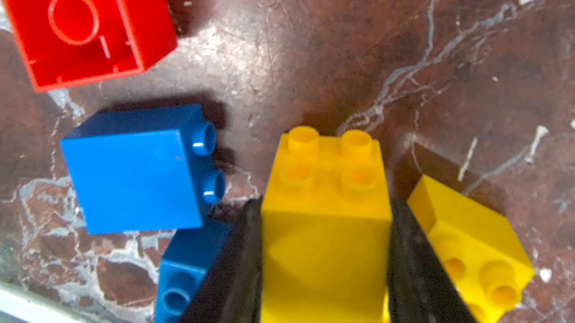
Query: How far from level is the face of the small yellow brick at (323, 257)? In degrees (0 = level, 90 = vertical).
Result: 5 degrees
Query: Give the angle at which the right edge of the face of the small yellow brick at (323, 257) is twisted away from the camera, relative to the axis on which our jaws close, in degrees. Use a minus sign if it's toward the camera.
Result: -3
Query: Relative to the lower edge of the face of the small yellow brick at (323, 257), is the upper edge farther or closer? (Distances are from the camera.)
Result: closer
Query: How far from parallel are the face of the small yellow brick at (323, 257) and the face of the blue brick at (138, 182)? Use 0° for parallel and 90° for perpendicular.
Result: 5 degrees
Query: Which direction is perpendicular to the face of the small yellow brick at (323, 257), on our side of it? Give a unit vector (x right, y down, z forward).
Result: (-0.13, 0.50, -0.86)
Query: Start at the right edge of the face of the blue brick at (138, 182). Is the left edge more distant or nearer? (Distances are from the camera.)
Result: more distant
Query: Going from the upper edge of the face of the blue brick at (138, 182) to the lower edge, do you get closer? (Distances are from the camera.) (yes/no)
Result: no
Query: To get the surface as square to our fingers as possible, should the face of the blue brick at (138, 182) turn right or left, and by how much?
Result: turn it 4 degrees right
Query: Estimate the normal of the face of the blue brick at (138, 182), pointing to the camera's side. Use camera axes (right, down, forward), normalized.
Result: (-0.14, 0.57, -0.81)
